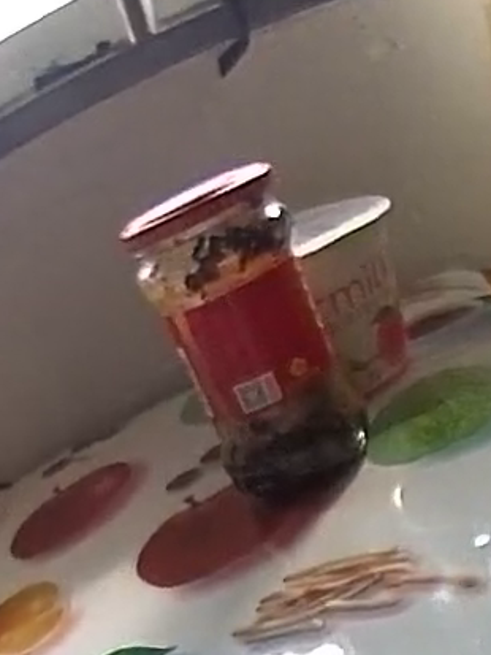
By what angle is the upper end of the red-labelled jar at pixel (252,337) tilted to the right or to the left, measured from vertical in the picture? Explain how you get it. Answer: Ends: upper (195,185); lower (315,489)
Result: 22 degrees left
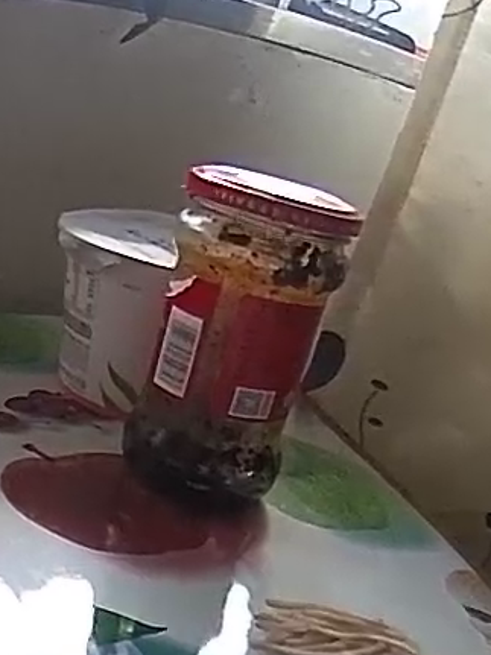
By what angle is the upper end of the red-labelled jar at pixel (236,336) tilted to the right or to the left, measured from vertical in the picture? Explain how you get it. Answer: Ends: upper (279,177); lower (192,497)
Result: 15 degrees right
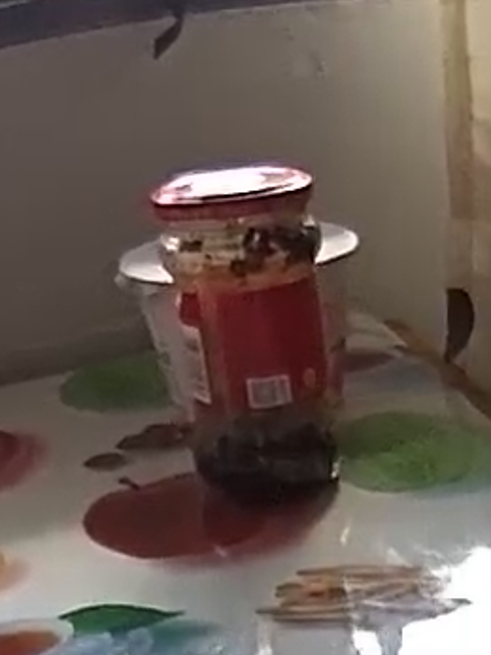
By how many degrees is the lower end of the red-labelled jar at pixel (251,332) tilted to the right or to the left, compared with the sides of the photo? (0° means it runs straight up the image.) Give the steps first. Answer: Ends: lower (274,500); upper (226,166)
Result: 8 degrees right
